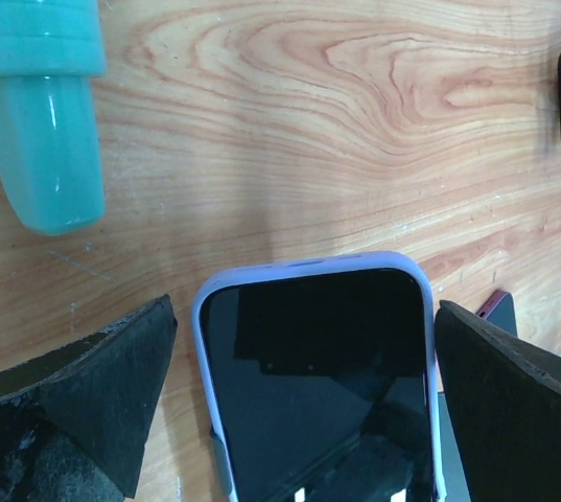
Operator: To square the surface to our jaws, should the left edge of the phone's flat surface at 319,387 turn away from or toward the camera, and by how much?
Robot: Turn it toward the camera by 1 deg.
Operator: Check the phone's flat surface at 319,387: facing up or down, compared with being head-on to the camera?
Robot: Down.
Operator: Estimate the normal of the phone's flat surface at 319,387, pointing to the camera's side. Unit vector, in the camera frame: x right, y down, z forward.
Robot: (-0.07, 0.26, -0.96)
